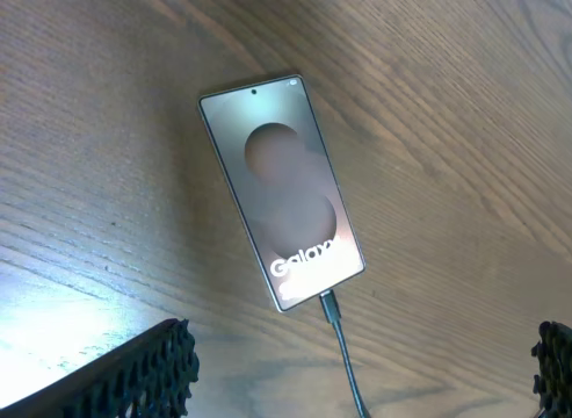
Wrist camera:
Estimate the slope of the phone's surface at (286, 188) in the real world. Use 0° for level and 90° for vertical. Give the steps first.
Normal (right, down, forward): (0.27, 0.03, -0.96)
Up: (0.31, 0.01, -0.95)
Result: 3 degrees
